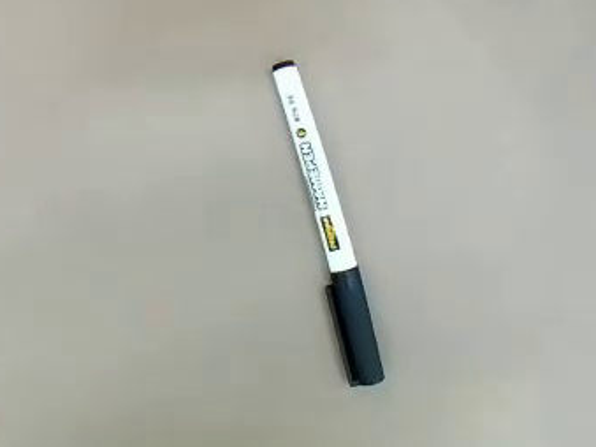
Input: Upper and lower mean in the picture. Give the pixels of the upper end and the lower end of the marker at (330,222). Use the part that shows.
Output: (282,61) and (370,385)
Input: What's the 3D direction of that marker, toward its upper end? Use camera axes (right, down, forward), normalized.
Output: (-0.26, -0.97, -0.01)
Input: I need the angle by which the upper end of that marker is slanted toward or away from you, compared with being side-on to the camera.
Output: toward me by 1°
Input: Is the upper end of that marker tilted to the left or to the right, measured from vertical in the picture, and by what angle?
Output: to the left by 15°
